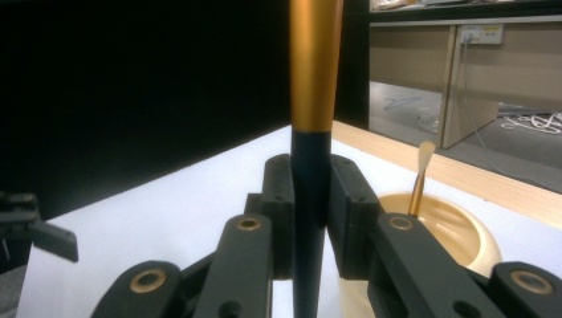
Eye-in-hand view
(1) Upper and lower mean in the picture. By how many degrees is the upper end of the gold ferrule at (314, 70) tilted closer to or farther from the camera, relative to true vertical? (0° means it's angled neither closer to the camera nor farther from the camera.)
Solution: 11° farther.
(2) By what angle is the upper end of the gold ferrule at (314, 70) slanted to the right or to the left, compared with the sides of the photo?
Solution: 4° right.
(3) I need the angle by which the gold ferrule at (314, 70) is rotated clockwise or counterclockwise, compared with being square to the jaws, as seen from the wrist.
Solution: 1° CW.
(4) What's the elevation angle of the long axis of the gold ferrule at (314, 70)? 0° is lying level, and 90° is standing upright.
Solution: 76°.
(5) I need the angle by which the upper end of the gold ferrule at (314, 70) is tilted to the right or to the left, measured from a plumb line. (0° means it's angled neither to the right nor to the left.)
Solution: 9° right.
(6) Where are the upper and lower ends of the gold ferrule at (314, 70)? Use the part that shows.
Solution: (319, 0) and (310, 132)
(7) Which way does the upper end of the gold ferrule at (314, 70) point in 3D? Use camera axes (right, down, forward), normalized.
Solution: x=0.03, y=-0.94, z=-0.35
